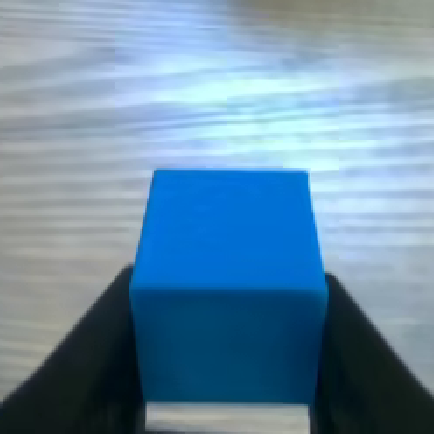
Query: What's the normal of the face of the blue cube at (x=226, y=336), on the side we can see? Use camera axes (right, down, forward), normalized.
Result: x=-0.06, y=0.57, z=-0.82
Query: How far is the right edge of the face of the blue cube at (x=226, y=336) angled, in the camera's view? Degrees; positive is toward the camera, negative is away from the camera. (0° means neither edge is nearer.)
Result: 3
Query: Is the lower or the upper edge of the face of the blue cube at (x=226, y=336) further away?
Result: the lower edge
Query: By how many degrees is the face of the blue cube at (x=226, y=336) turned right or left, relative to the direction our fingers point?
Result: right by 2 degrees
